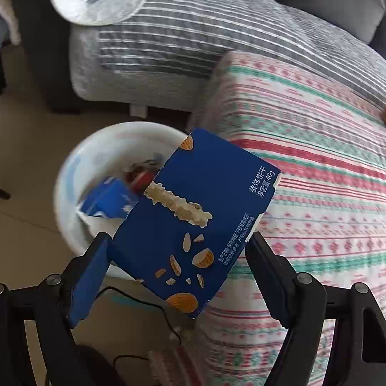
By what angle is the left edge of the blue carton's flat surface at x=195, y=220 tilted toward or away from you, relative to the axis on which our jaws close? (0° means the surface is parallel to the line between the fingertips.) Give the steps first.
Normal (right, down, forward): (-0.04, -0.28, -0.96)
Line between the fingertips: (1.00, 0.00, 0.07)
Result: away by 6°
